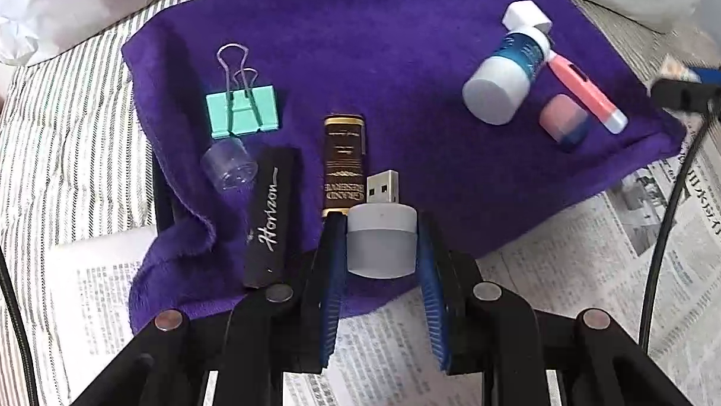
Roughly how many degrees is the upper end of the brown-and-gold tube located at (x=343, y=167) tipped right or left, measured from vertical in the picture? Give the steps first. Ends: upper (x=345, y=114); lower (x=342, y=220)
Result: 2 degrees right.
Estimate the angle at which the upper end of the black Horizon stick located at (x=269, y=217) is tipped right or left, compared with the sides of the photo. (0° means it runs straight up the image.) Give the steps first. Ends: upper (x=281, y=146); lower (x=259, y=289)
Result: 9 degrees right.
